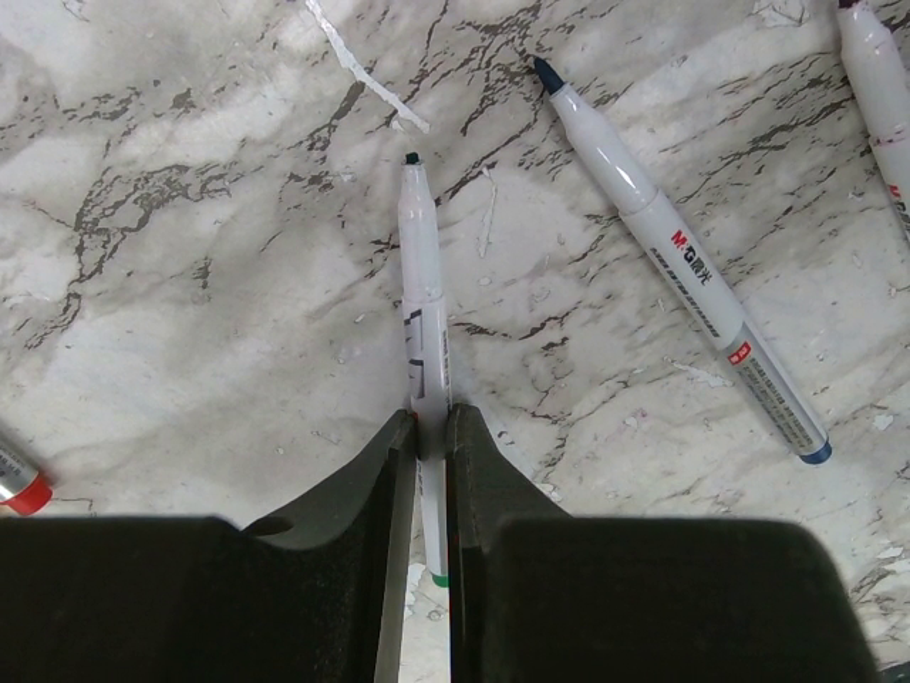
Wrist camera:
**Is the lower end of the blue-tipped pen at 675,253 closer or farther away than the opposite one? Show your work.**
Ends: lower 823,462; upper 534,58
Axis, upper to lower (right, down, forward): x=0.66, y=0.65, z=0.38
Result: Farther away

